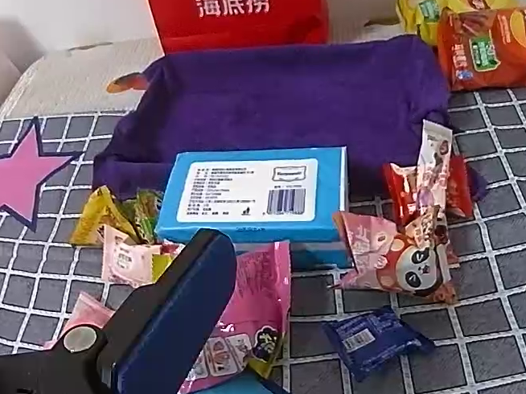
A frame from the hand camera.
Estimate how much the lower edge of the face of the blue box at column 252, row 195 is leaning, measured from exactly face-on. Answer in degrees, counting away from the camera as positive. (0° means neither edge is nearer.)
-40

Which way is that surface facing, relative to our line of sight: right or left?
Left

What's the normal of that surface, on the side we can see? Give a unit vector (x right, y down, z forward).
x=-0.22, y=-0.62, z=-0.76

